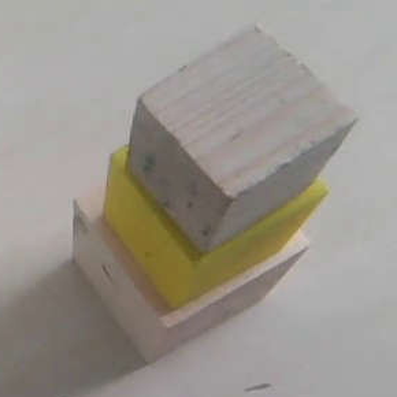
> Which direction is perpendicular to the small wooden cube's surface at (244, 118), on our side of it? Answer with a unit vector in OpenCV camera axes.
x=0.15, y=-0.45, z=-0.88
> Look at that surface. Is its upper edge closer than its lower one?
No
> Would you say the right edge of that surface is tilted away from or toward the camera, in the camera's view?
Away from the camera
